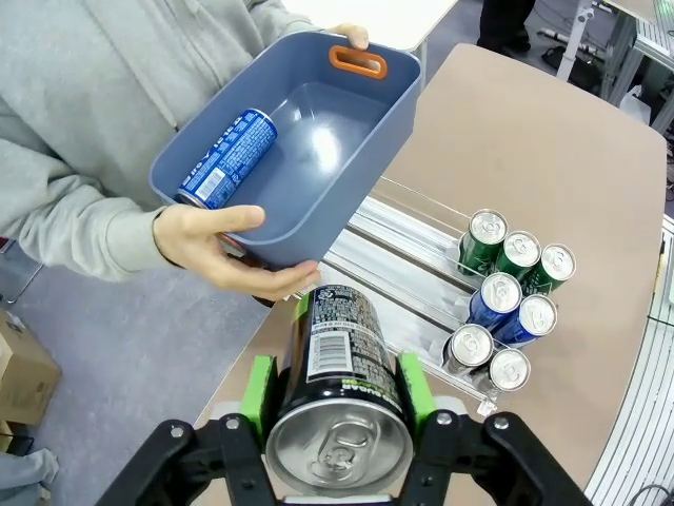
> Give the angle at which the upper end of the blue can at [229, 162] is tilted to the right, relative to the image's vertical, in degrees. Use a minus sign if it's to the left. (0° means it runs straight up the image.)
38
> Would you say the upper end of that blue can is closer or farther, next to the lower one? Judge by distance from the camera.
Farther
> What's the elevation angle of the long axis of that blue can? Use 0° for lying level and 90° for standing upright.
1°
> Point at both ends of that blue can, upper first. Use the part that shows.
[267, 115] and [193, 210]
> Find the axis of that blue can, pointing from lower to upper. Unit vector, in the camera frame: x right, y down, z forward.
[0.48, -0.82, 0.32]
